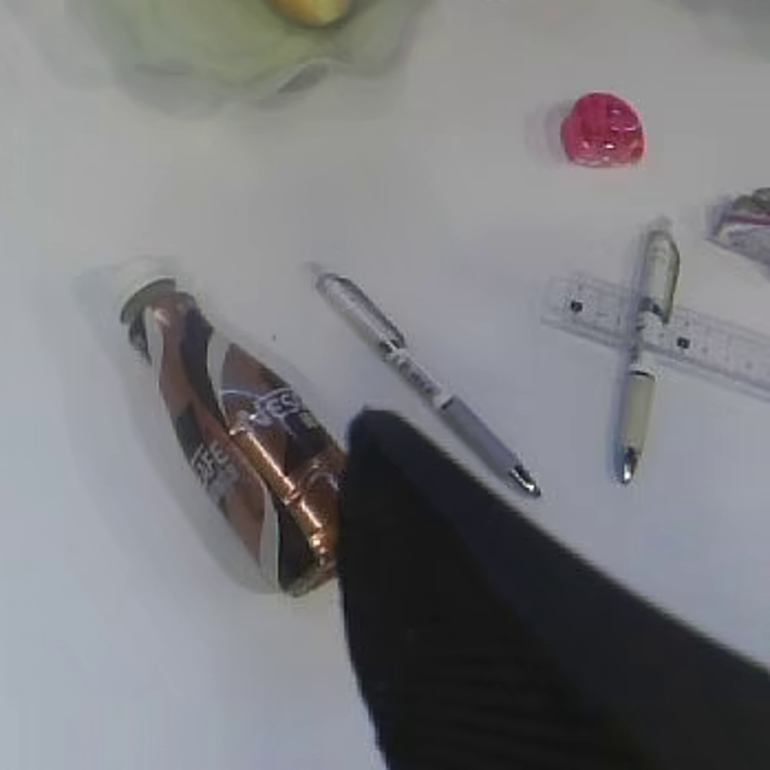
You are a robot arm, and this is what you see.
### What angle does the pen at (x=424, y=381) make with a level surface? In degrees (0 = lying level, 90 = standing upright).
0°.

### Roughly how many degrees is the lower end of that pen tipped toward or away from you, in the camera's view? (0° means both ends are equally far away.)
8° toward me.

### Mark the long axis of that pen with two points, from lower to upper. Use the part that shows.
(x=536, y=497) and (x=322, y=275)

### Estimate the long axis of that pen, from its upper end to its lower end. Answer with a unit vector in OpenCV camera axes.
[0.66, 0.73, -0.15]

